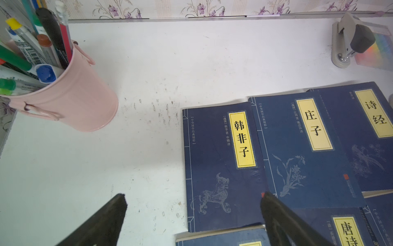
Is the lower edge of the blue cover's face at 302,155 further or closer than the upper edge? closer
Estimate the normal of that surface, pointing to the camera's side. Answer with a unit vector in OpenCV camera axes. [0.02, -0.37, -0.93]
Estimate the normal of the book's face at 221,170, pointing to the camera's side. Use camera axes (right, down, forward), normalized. [0.00, -0.35, -0.94]
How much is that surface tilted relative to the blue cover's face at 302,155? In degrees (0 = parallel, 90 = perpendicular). 2°
